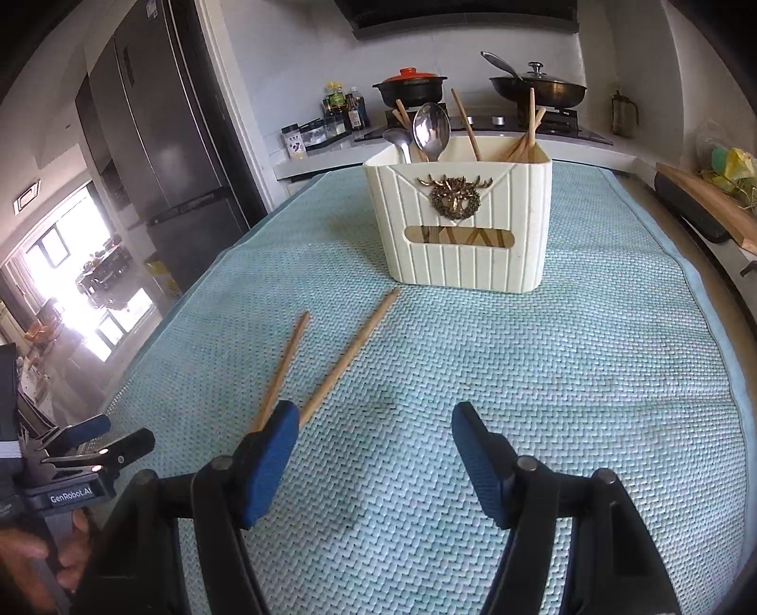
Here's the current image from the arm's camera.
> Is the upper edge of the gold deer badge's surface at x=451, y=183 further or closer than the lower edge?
Closer.
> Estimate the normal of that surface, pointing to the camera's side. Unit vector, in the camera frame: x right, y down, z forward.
[-0.32, 0.67, -0.67]
